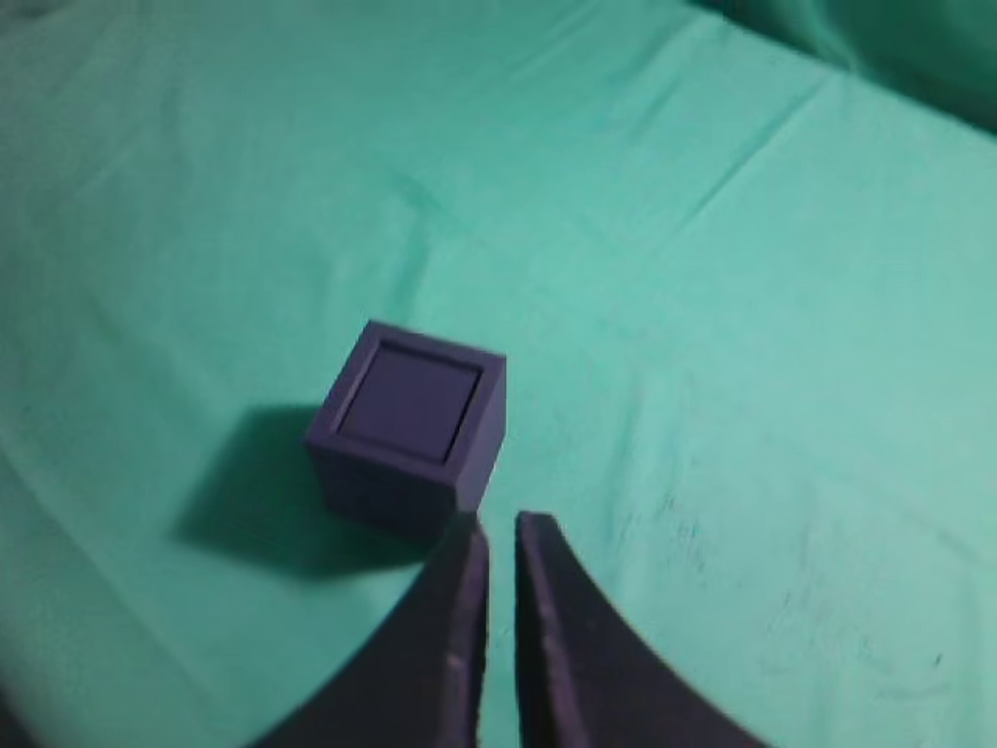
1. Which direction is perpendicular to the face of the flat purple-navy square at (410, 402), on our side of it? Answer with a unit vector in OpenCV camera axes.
[0.02, -0.59, -0.81]
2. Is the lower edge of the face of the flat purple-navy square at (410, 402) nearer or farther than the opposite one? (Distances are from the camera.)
Nearer
